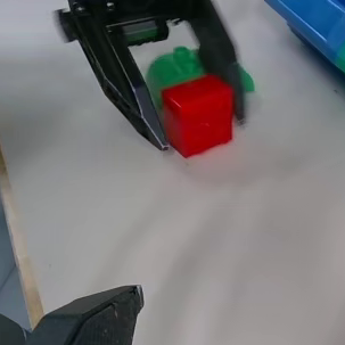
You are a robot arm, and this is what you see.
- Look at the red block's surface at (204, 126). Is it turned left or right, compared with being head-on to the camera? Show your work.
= Normal (right, down, forward): [0.42, 0.52, -0.75]
Result: right
